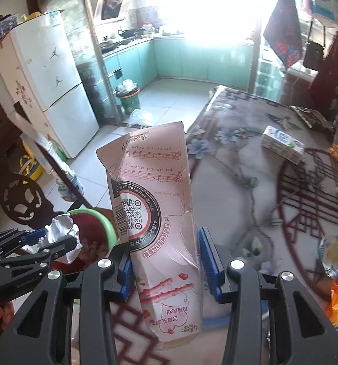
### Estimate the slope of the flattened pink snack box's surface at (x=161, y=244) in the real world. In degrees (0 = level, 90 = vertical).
26 degrees.

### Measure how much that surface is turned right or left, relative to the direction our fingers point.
13 degrees right.

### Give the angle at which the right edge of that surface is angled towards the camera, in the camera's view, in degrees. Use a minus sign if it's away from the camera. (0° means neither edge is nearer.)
-9

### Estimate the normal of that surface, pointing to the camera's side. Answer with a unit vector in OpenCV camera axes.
[0.20, -0.27, -0.94]

